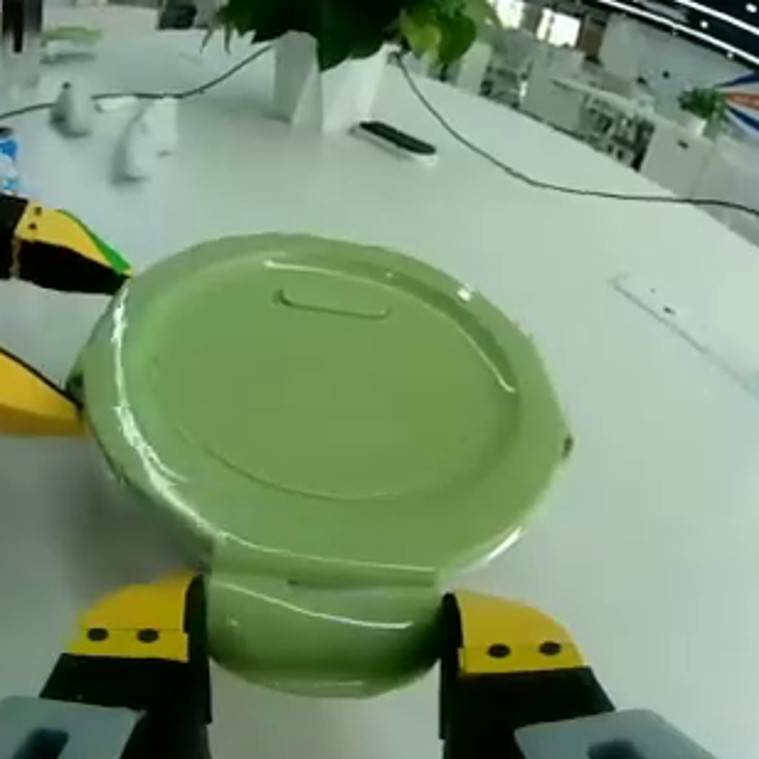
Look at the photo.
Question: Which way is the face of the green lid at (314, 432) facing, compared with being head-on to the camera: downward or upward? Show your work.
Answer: Normal (right, down, forward): [0.20, -0.70, -0.68]
Result: upward

